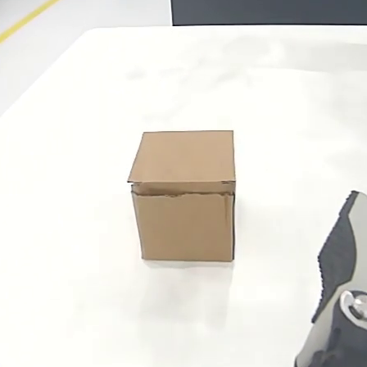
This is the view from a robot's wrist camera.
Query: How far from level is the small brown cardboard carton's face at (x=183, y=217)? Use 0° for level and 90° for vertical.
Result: 85°
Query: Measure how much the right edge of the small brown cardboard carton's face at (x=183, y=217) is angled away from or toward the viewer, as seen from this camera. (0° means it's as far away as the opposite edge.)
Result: 8° toward the viewer
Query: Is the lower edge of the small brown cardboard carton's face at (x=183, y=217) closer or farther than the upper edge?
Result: farther
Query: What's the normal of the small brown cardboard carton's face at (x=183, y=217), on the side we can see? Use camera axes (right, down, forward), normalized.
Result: x=-0.09, y=0.61, z=-0.79
